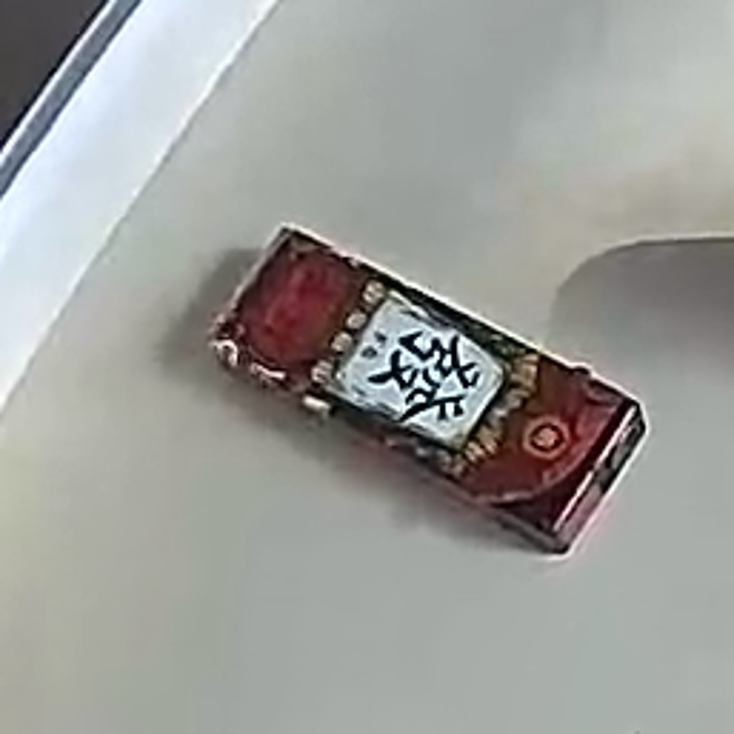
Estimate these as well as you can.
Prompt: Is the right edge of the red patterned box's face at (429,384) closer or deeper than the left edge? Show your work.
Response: Normal (right, down, forward): x=-0.27, y=-0.41, z=-0.87
Result: Closer

